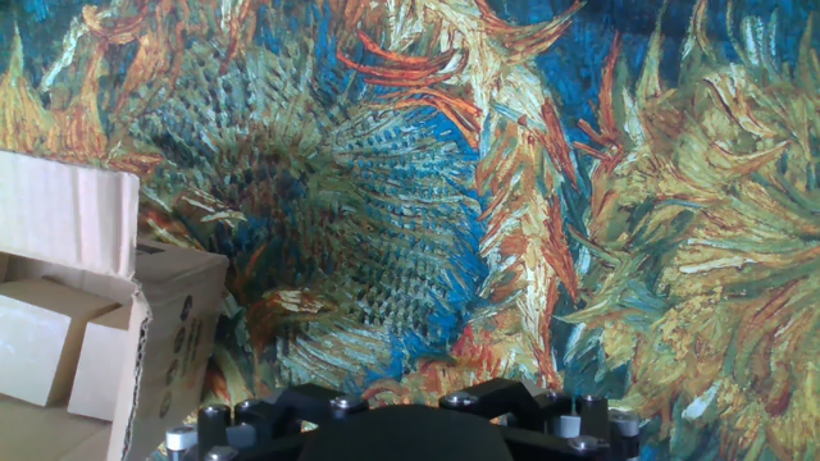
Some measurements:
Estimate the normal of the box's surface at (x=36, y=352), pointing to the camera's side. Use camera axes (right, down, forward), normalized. [0.03, 0.02, -1.00]
